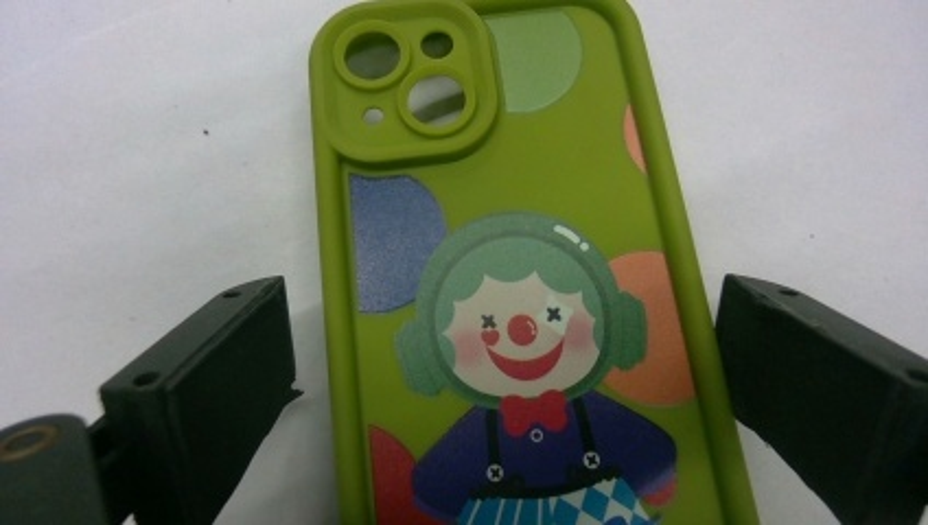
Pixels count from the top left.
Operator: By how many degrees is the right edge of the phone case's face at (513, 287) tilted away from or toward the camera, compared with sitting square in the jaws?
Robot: 0°
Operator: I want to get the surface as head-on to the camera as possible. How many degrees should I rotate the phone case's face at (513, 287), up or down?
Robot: turn it 9° down
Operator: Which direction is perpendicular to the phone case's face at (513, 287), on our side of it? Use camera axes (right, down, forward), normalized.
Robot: [0.00, -0.20, -0.98]
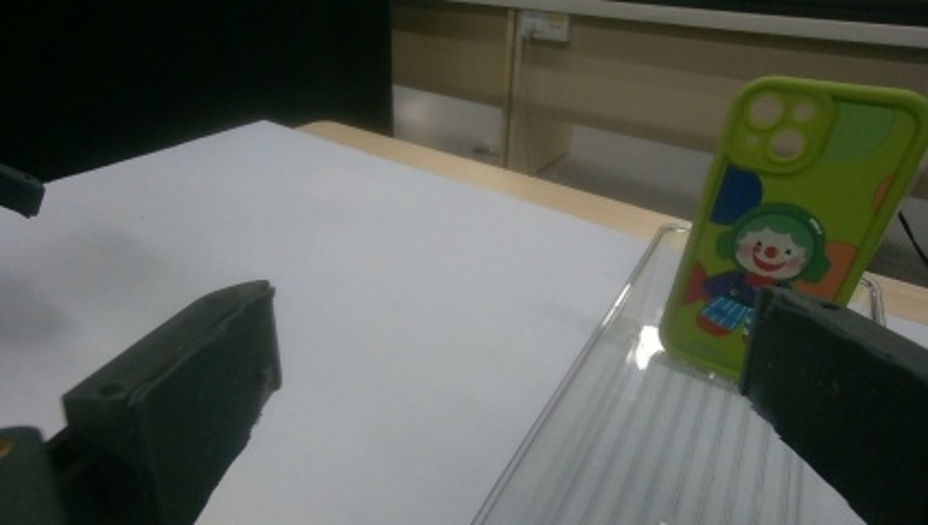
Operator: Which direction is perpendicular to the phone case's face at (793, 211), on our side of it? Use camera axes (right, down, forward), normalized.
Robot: [-0.52, 0.29, -0.80]
